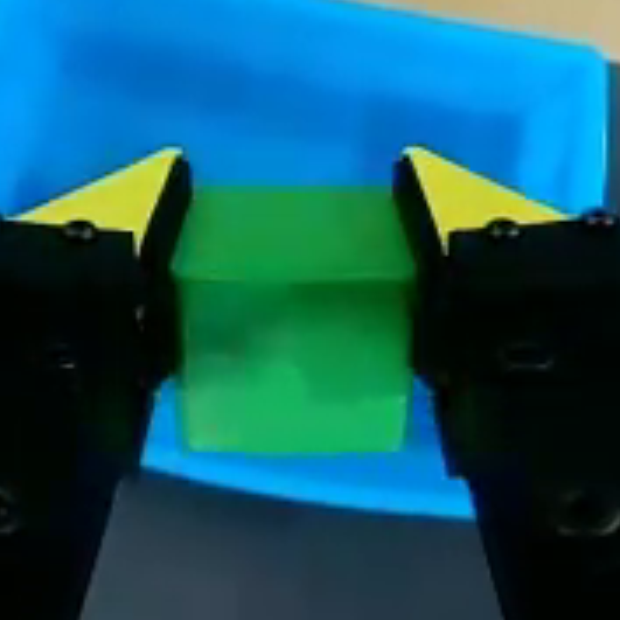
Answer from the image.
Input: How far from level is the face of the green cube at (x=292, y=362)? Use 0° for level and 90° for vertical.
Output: 16°.
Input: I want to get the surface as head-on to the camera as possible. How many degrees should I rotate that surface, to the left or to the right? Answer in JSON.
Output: {"turn": "left", "degrees": 5}
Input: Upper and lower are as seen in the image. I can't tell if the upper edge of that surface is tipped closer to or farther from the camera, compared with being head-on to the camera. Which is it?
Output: Closer.
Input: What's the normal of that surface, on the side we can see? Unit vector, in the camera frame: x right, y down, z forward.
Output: (0.11, 0.27, -0.96)
